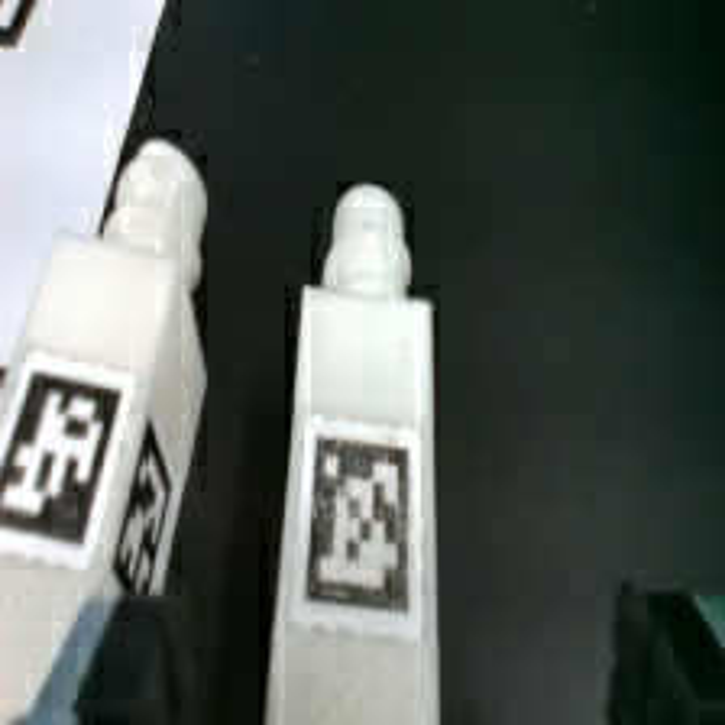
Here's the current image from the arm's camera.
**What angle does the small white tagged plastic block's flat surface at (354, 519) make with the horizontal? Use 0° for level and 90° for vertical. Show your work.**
Normal (right, down, forward): (0.04, -0.56, -0.83)
Up: (0.06, -0.56, -0.83)
Result: 1 degree

